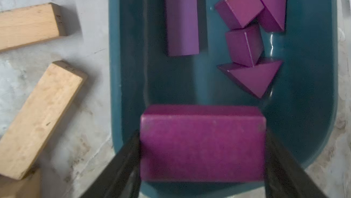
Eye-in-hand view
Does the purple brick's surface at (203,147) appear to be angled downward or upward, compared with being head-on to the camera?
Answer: down
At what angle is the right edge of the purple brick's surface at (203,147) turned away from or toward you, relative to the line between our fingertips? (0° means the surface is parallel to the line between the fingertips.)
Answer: 1° away
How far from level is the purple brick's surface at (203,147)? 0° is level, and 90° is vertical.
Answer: 15°
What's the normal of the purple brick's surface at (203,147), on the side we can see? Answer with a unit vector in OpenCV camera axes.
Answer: x=-0.13, y=0.32, z=-0.94
